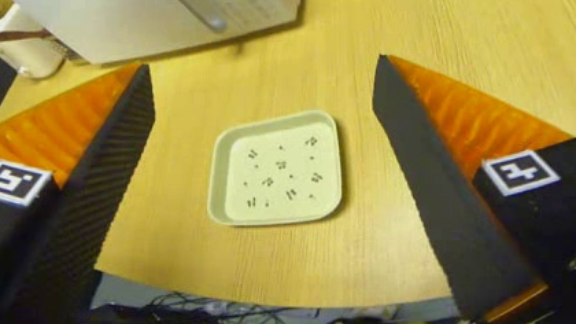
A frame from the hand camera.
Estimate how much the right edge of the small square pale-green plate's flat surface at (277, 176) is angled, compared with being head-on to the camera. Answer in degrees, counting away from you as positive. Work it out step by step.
Normal (right, down, forward): [-0.51, -0.28, -0.82]
Result: -33

